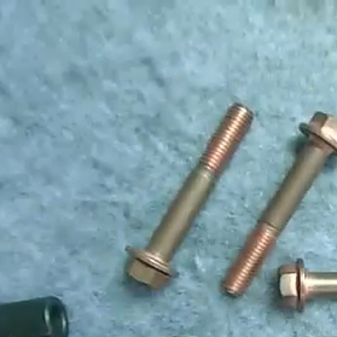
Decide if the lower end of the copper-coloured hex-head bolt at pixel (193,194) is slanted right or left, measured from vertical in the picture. Left
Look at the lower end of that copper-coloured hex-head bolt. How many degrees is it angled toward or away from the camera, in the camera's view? 8 degrees toward the camera
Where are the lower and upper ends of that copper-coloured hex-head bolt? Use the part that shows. (140,282) and (246,107)
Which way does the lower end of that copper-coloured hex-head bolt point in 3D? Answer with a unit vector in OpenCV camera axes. [-0.52, 0.84, -0.15]
